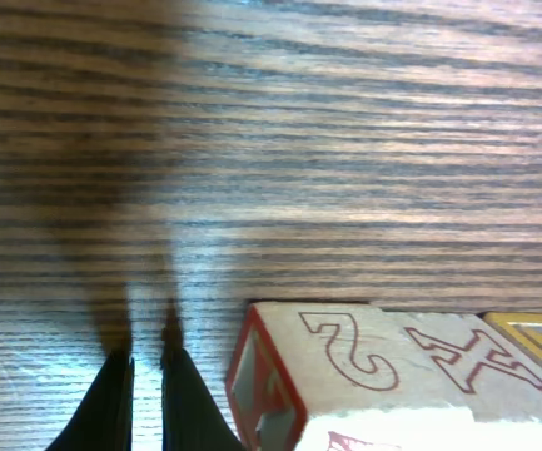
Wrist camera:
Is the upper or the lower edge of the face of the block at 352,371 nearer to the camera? the lower edge
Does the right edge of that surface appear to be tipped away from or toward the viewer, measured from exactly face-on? away
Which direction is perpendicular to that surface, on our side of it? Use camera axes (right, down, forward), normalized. (0.25, -0.89, -0.39)
